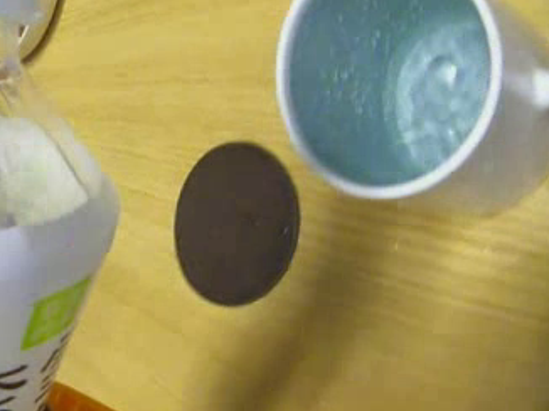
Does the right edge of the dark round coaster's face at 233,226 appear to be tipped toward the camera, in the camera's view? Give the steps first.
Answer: Normal (right, down, forward): [-0.61, -0.05, -0.79]
Result: yes
